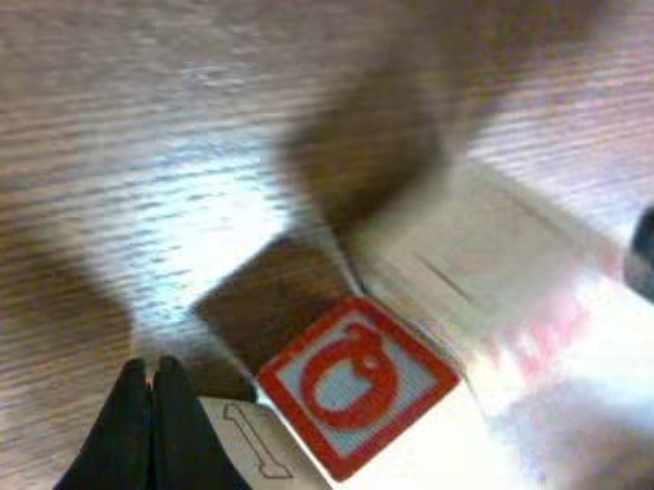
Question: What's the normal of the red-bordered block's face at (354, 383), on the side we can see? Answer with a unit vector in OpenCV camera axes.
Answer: x=-0.24, y=-0.46, z=-0.85

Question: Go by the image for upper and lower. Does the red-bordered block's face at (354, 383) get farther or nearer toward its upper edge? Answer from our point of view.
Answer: farther

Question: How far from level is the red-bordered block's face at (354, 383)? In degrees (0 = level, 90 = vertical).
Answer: 78 deg

